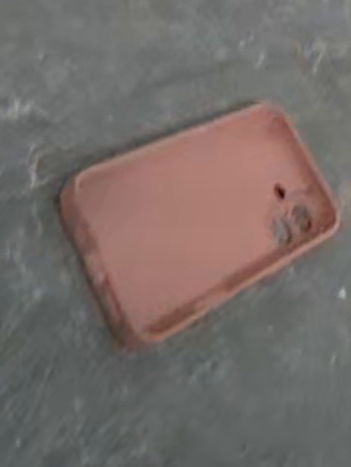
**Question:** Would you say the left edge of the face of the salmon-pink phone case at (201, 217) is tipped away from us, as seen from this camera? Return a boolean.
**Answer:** false

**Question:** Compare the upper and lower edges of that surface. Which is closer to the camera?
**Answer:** lower

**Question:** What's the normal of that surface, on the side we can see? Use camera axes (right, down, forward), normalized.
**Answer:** x=0.62, y=-0.40, z=-0.67

